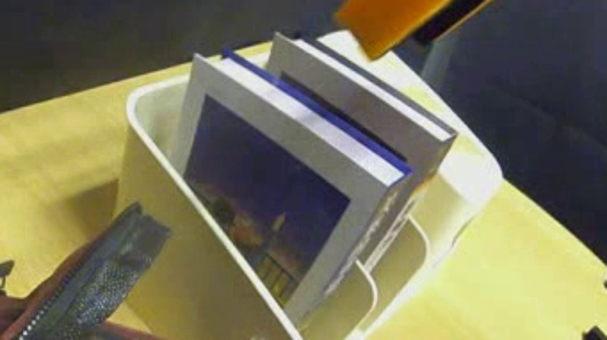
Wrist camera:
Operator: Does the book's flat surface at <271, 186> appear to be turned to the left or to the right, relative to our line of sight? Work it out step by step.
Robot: Normal (right, down, forward): (-0.62, 0.26, -0.74)
Result: Left
